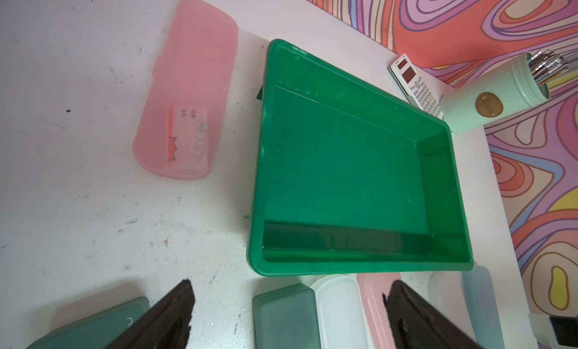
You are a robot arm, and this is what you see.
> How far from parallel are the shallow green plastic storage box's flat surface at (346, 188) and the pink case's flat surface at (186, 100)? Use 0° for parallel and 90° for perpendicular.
4 deg
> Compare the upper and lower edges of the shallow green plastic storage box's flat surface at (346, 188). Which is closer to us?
the lower edge
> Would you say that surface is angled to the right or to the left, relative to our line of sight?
to the right
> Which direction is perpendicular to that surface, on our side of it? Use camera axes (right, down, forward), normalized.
(0.44, -0.23, -0.87)
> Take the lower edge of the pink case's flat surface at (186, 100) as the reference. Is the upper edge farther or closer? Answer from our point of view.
farther
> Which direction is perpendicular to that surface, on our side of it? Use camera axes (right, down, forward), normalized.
(0.45, -0.29, -0.84)
